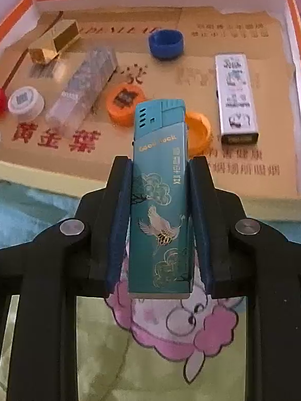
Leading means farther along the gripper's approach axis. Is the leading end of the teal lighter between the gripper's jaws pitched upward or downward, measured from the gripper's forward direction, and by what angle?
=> 41 degrees up.
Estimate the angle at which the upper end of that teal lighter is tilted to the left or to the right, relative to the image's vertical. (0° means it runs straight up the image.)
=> 1 degree right.
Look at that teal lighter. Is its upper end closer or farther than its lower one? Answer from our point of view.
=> Farther.
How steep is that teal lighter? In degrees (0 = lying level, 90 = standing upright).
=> 12 degrees.
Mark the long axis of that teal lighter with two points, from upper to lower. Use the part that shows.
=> 161,98 and 157,299
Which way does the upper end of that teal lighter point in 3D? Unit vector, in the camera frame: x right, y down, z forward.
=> [0.03, -0.97, 0.23]
